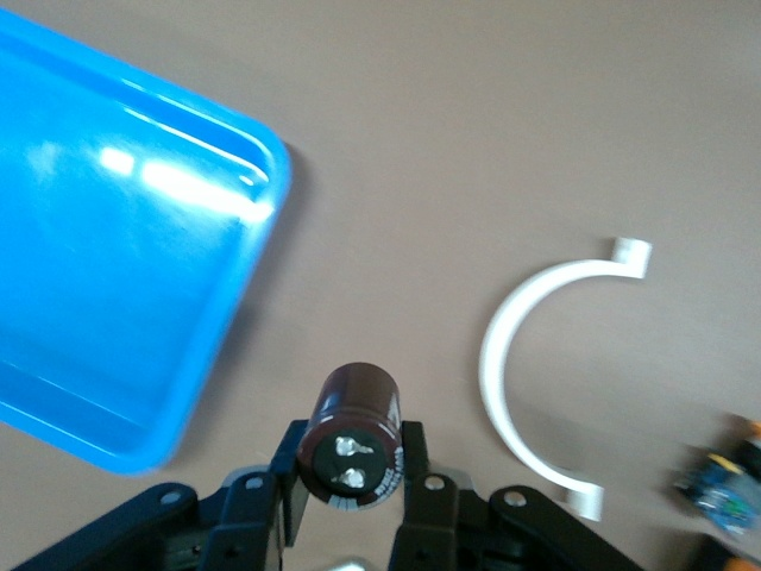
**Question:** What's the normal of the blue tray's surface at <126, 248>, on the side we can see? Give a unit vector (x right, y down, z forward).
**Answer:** x=-0.04, y=0.00, z=-1.00

